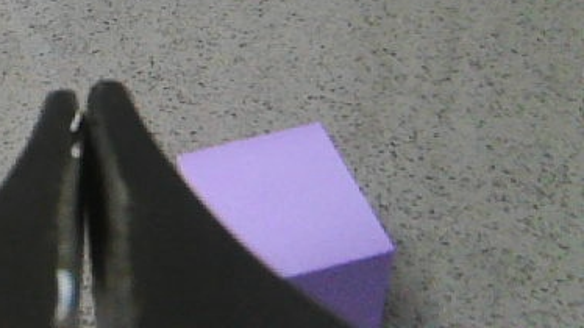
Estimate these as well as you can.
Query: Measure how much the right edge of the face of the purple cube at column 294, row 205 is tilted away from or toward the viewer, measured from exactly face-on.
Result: 4 degrees away
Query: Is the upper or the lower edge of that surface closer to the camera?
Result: Lower
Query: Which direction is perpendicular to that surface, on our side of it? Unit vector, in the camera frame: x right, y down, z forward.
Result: (0.06, -0.62, -0.78)
